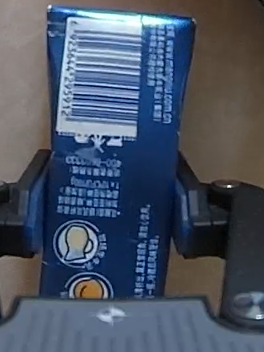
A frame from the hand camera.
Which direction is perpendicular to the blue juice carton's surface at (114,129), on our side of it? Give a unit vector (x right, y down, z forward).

(0.08, 0.12, -0.99)

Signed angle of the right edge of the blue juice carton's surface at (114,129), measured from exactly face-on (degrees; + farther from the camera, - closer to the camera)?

2

